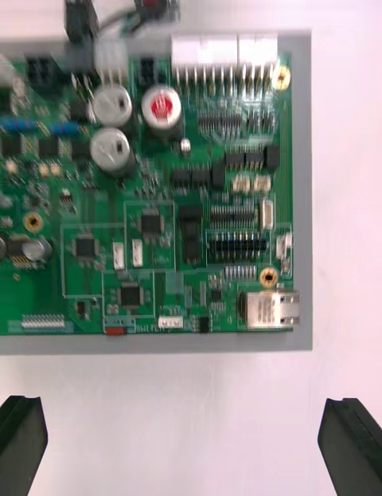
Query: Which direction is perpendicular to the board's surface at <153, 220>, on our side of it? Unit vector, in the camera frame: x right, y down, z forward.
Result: (-0.01, 0.03, -1.00)
